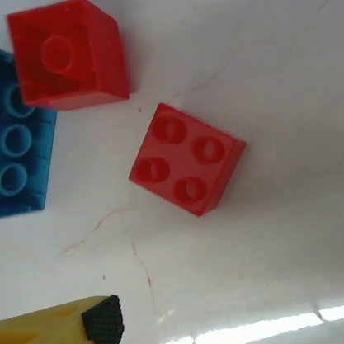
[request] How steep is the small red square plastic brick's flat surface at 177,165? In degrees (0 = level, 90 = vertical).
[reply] 1 deg
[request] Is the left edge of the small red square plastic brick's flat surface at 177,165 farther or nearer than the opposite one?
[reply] farther
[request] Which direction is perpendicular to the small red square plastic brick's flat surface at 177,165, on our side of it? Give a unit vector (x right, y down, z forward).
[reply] x=-0.38, y=0.03, z=-0.92
